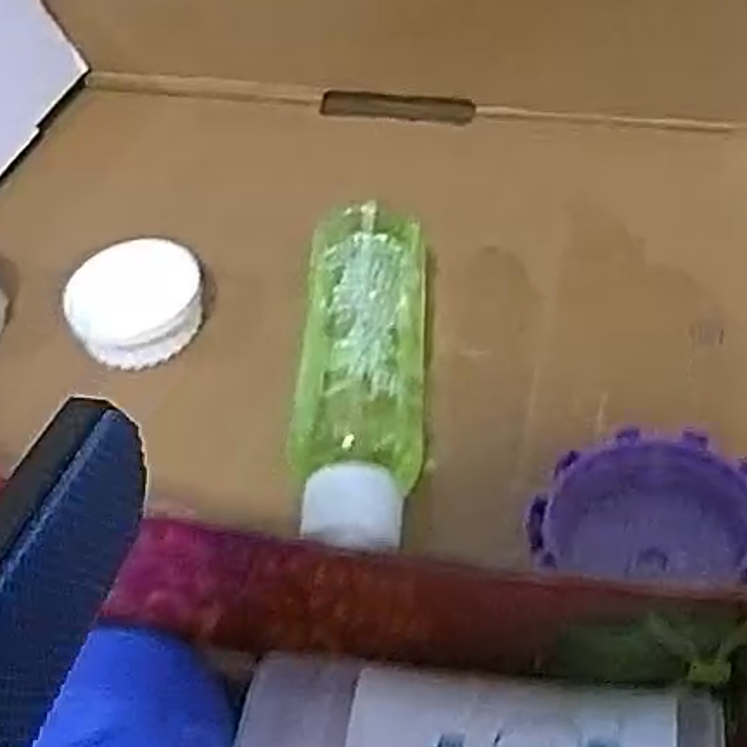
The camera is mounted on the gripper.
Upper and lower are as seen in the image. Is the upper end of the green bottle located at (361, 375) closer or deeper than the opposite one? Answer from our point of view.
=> deeper
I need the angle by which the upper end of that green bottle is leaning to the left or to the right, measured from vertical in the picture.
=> right by 3 degrees
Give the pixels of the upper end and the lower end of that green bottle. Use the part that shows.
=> (370, 203) and (354, 547)
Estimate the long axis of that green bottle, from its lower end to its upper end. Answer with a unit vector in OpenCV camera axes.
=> (0.03, -0.81, 0.59)
